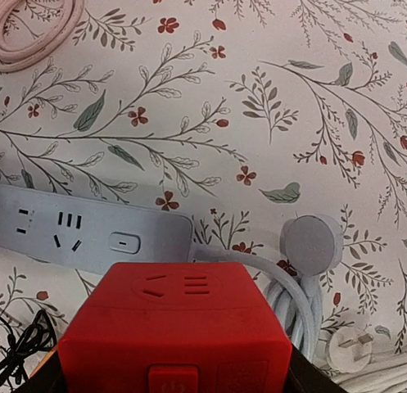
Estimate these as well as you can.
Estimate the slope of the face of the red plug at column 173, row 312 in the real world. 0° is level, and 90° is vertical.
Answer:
81 deg
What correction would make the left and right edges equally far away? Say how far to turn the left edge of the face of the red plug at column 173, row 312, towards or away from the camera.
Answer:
0 deg
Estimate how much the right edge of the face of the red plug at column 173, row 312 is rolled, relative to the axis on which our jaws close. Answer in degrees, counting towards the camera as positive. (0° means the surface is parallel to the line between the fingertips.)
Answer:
-1
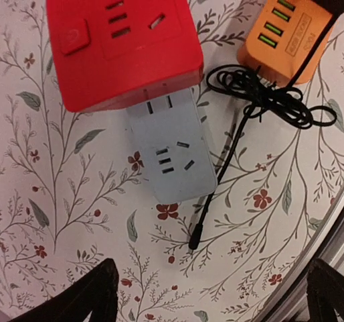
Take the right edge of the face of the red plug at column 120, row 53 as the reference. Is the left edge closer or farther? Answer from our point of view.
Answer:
farther
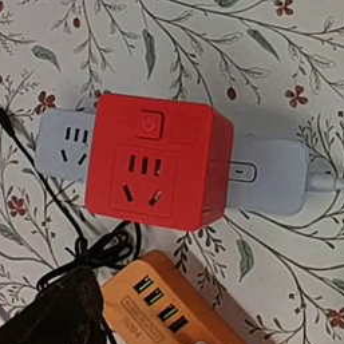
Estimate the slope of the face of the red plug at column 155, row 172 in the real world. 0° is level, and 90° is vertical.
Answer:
1 deg
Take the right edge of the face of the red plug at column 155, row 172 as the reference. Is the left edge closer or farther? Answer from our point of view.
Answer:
farther
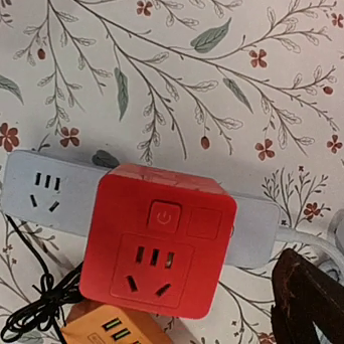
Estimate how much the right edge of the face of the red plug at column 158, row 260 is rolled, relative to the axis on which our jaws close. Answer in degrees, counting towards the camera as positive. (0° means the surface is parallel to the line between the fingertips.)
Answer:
7
